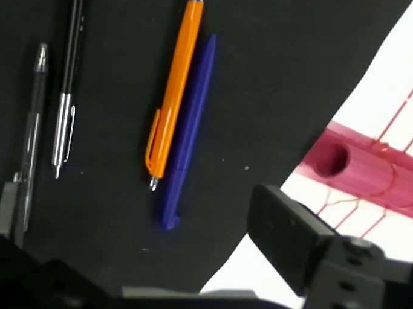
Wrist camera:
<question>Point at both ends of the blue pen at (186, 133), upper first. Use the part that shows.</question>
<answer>(211, 34) and (162, 228)</answer>
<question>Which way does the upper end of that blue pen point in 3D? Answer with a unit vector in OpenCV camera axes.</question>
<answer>[0.24, -0.90, -0.37]</answer>
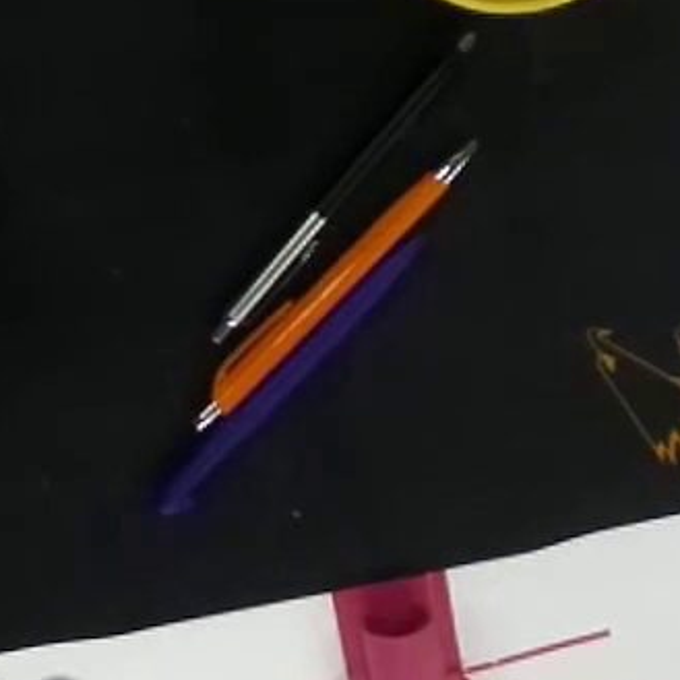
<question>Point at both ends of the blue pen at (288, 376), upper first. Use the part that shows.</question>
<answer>(422, 240) and (156, 509)</answer>
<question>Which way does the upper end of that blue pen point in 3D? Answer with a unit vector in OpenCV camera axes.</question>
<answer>[0.69, -0.71, -0.15]</answer>
